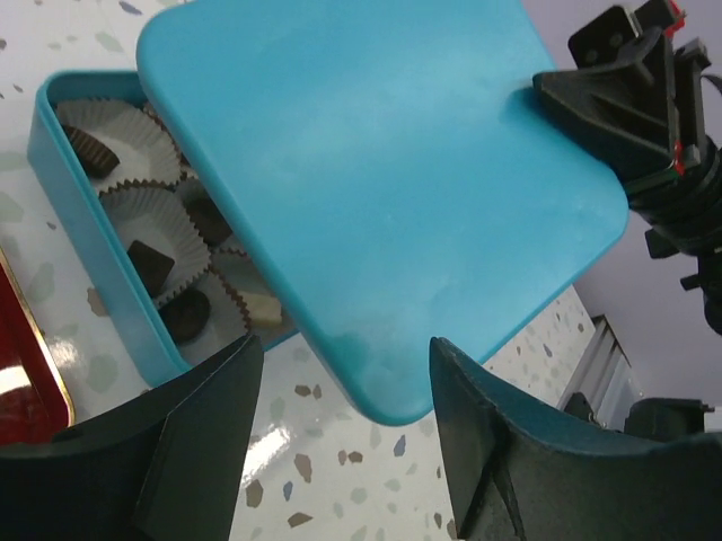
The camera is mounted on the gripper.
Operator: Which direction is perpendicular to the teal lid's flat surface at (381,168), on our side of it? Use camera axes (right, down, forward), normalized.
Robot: (0.35, -0.14, -0.93)
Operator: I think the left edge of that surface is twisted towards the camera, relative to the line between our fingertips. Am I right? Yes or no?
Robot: yes
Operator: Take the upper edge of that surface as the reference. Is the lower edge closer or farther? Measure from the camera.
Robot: closer
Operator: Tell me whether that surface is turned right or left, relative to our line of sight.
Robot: right
